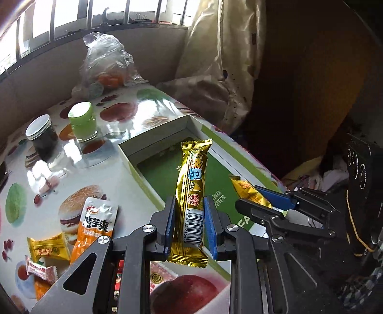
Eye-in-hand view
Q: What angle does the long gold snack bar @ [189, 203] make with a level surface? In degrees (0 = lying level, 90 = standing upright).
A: 1 degree.
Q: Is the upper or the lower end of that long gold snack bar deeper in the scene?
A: Upper.
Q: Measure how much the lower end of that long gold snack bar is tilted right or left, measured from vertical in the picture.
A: Left by 3 degrees.
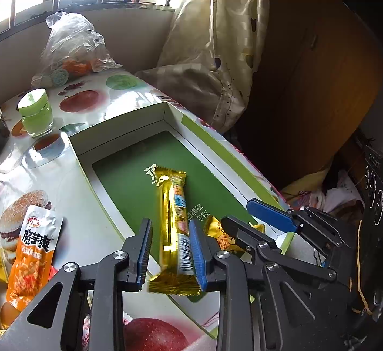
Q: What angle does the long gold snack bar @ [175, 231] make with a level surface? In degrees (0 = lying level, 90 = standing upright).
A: 16 degrees.
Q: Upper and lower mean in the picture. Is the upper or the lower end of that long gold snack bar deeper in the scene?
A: Upper.
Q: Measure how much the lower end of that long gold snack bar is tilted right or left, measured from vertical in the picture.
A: Right by 4 degrees.
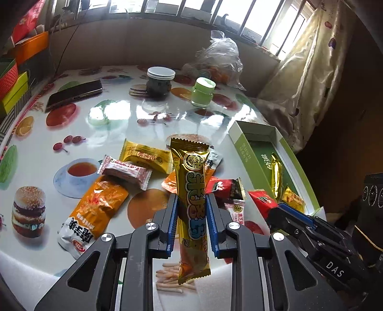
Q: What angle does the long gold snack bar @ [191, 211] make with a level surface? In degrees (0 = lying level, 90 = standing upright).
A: 24 degrees.
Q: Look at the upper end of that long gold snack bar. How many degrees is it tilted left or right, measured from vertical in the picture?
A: Left by 3 degrees.
